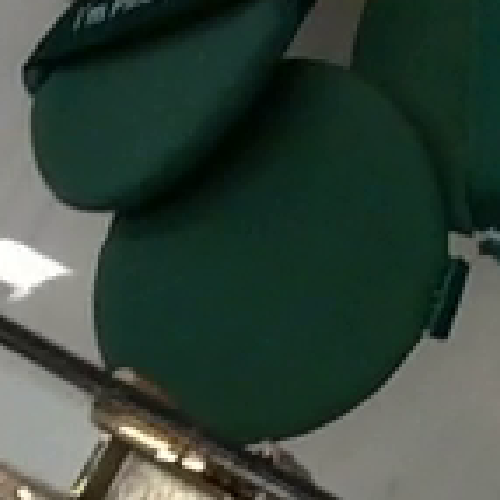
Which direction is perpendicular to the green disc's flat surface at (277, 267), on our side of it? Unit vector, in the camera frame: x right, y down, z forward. [-0.51, -0.43, -0.75]
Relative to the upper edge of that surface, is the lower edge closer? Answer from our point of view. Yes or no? Yes
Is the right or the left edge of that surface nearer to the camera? The right edge
